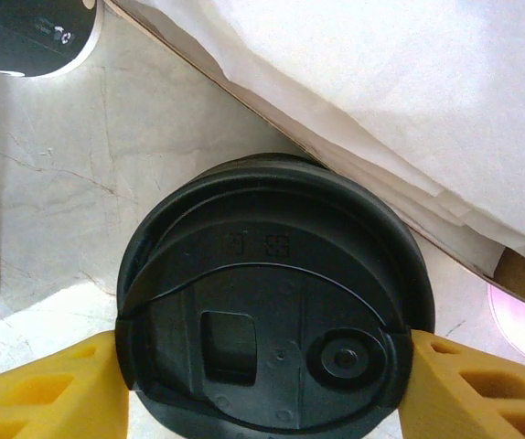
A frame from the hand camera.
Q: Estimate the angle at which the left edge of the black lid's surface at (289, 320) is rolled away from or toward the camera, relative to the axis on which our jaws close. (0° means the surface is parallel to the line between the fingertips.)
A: 9 deg away from the camera
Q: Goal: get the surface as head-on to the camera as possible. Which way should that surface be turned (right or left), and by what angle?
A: turn it 6 deg right
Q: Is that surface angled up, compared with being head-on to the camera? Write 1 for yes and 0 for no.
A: 0
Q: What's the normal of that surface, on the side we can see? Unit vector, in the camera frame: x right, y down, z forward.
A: [-0.15, 0.24, -0.96]
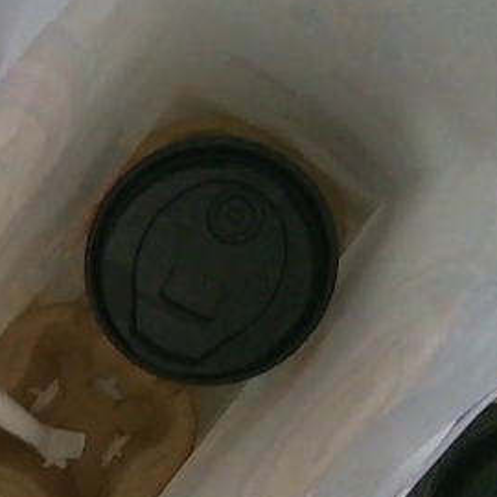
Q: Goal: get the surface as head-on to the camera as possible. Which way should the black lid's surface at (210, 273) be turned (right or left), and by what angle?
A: 0 deg
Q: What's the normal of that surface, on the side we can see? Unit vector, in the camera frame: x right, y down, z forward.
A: [0.04, 0.13, -0.99]
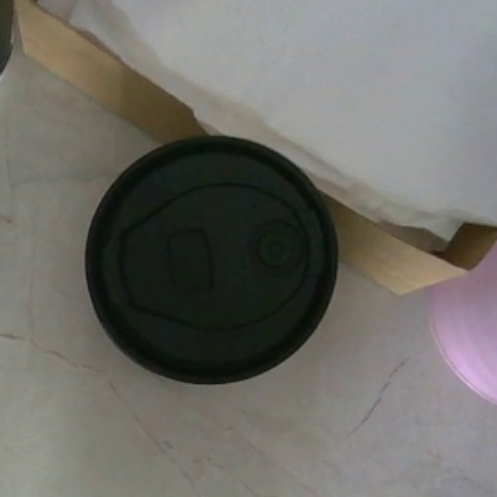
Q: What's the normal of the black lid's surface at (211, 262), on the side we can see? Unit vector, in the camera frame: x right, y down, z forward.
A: [0.18, -0.11, -0.98]
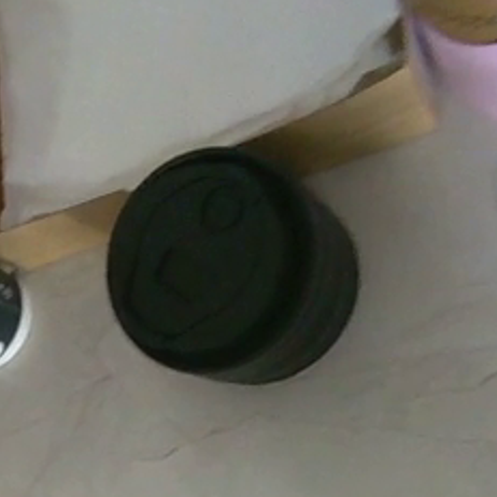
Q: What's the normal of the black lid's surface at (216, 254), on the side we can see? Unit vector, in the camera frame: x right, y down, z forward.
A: [-0.32, -0.17, -0.93]
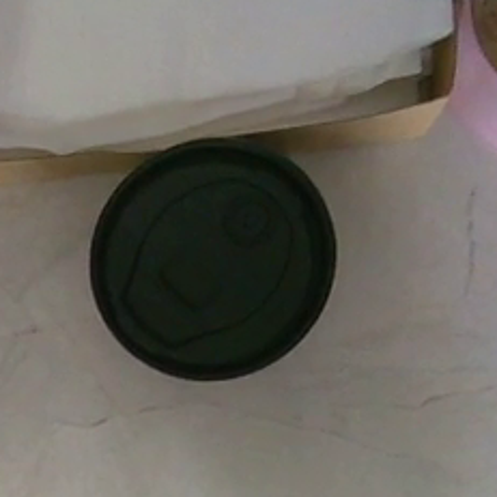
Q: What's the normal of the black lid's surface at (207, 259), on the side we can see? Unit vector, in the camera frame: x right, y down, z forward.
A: [0.00, -0.01, -1.00]
